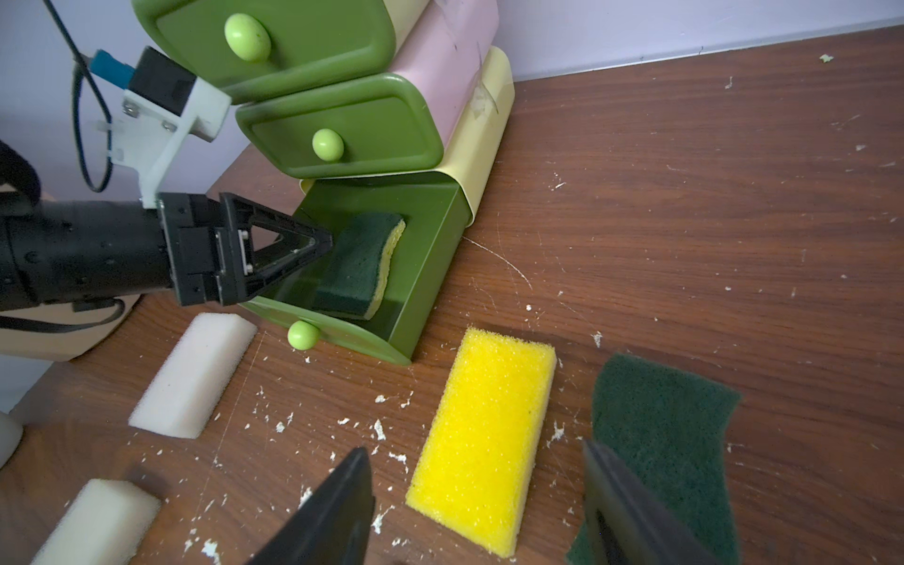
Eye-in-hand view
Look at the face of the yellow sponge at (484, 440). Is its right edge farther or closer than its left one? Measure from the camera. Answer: closer
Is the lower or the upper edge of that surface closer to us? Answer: lower
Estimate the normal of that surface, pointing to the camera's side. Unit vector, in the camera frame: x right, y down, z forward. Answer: [-0.30, -0.56, -0.78]
